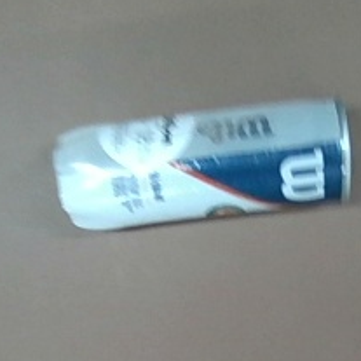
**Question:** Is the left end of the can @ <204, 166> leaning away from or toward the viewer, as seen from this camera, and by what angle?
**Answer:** away by 5°

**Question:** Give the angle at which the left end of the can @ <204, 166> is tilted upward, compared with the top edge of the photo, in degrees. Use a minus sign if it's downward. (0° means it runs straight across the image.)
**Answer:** -7

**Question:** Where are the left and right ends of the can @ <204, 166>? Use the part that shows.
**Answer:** <57, 184> and <350, 149>

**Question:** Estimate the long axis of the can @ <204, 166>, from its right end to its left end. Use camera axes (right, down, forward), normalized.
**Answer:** (-0.98, 0.13, 0.12)

